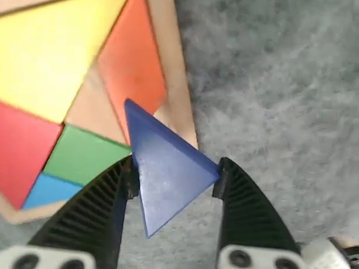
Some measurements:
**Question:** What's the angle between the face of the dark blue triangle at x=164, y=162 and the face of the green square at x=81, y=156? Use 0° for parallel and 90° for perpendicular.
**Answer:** 18°

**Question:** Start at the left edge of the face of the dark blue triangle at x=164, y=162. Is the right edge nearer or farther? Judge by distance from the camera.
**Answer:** nearer

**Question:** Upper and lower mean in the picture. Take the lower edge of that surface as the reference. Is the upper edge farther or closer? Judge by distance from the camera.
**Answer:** closer

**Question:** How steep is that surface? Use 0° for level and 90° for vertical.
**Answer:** 20°

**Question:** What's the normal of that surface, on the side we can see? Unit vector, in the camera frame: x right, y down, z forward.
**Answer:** (-0.16, 0.48, -0.86)

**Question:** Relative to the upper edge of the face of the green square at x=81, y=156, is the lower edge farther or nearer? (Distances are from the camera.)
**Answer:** farther

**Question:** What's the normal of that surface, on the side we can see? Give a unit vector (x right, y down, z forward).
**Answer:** (0.13, 0.60, -0.79)

